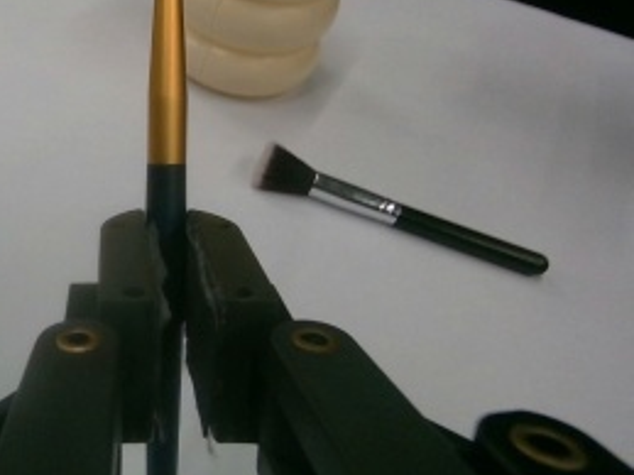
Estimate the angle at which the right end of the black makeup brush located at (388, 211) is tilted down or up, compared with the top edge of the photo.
20° down
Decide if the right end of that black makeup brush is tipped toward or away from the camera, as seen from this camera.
away
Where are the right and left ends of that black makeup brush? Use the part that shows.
(546, 269) and (259, 164)
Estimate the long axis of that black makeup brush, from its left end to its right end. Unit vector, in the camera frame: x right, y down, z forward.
[0.91, 0.37, 0.17]
